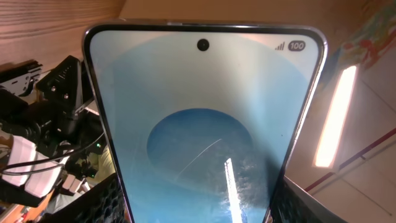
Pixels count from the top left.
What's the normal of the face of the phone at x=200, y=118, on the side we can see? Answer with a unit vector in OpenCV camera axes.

[-0.02, 0.45, -0.89]

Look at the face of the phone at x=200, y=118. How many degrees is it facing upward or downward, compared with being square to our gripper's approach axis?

1° down

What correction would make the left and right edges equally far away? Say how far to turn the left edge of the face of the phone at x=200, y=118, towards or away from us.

turn it 1° towards us

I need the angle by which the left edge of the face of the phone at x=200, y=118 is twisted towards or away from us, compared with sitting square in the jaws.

1° away

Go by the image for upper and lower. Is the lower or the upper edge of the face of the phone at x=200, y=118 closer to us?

upper

